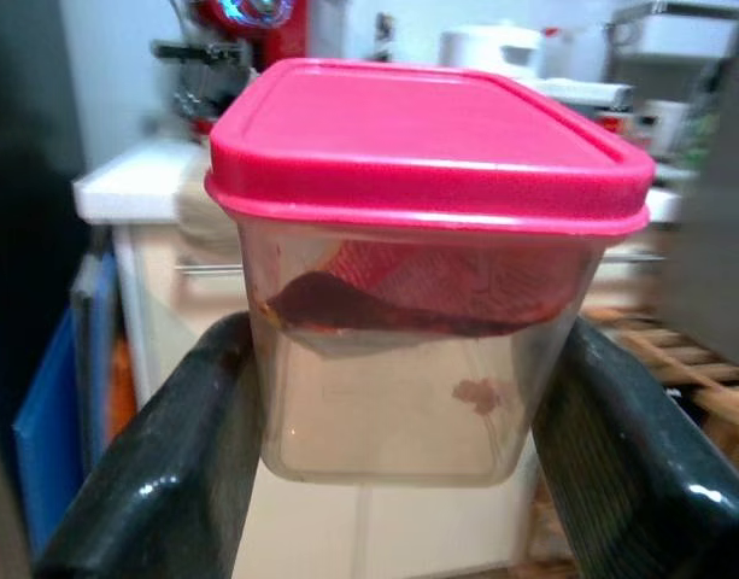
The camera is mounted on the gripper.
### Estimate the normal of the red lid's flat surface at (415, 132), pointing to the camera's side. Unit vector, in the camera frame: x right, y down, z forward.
[0.07, -0.85, -0.52]

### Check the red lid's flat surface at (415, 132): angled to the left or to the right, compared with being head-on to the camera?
to the right

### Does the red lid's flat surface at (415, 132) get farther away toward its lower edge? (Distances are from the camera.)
no

